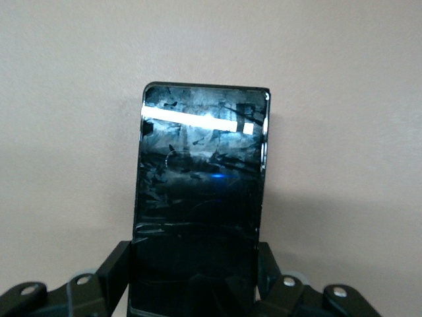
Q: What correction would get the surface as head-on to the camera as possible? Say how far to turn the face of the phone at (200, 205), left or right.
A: Turn it right by 7 degrees
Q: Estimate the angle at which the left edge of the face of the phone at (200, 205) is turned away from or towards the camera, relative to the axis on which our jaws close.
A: Away by 5 degrees
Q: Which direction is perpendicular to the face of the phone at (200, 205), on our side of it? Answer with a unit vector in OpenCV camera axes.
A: x=-0.08, y=-0.01, z=-1.00
